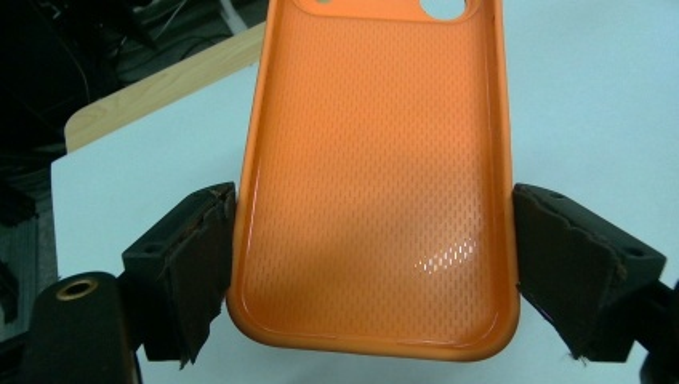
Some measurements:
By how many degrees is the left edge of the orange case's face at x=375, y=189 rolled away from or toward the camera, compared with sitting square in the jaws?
2° away.
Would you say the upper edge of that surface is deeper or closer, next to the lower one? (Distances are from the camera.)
Deeper.
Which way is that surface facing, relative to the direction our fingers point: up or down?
Up.
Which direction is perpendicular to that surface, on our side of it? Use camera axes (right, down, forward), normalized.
(-0.03, -0.24, -0.97)
